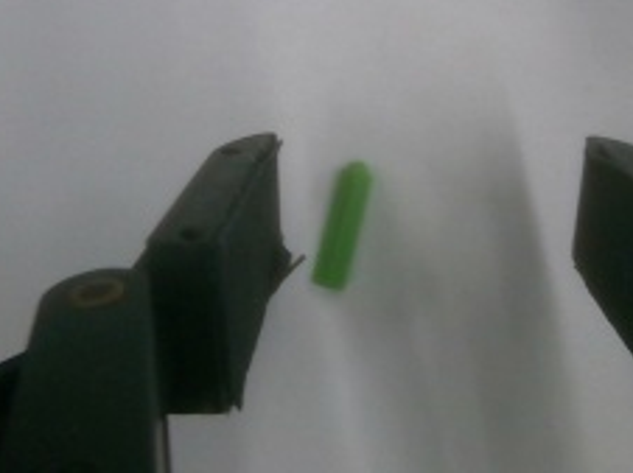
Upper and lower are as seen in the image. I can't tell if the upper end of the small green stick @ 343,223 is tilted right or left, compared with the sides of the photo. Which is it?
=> right
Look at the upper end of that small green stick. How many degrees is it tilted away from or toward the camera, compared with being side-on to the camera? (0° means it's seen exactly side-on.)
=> toward by 4 deg
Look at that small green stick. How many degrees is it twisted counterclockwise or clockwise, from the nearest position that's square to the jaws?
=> clockwise by 15 deg
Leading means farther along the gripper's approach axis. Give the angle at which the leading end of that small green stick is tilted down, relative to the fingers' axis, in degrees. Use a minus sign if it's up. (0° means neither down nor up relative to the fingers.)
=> -67
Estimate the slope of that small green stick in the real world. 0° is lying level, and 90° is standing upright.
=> 0 deg
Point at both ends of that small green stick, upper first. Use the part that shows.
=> 359,160 and 327,288
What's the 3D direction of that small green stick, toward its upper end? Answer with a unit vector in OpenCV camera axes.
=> [0.25, -0.96, -0.09]
